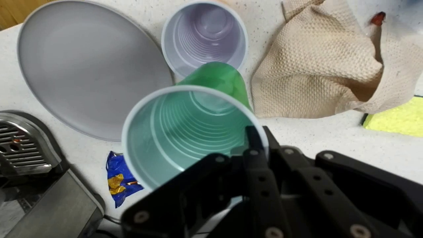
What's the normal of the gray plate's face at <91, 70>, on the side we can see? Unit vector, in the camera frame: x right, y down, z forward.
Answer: x=-0.05, y=0.59, z=-0.81
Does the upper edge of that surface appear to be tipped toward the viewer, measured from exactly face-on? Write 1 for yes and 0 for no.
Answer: 1
